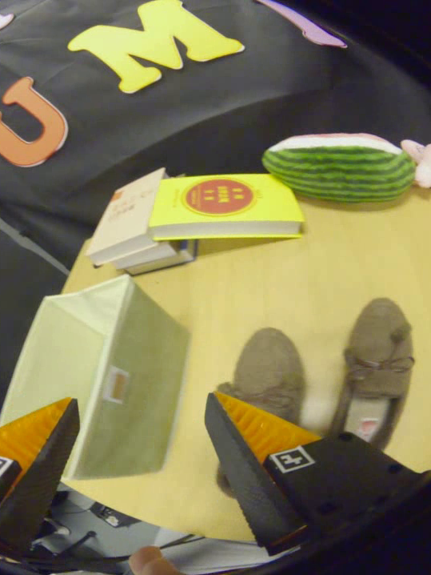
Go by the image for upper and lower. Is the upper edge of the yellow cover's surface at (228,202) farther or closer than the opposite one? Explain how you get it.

Normal (right, down, forward): (-0.05, -0.58, -0.81)
Result: farther

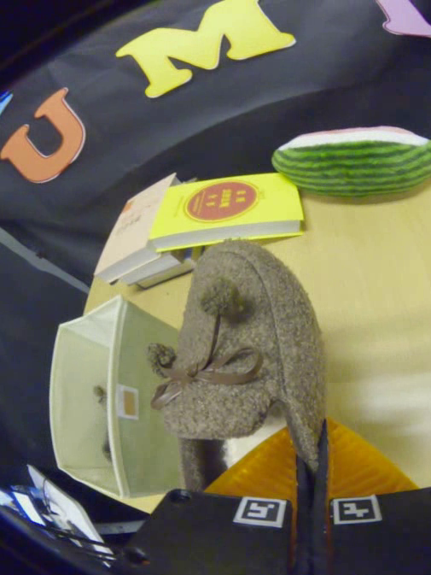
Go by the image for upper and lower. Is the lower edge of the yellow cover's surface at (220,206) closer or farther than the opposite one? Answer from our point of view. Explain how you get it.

Normal (right, down, forward): (-0.22, -0.56, -0.80)
Result: closer

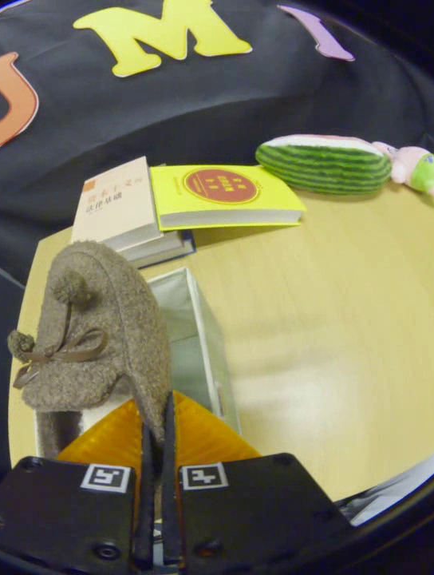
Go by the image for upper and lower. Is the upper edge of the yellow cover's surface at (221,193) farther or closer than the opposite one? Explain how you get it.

Normal (right, down, forward): (0.16, -0.56, -0.81)
Result: farther

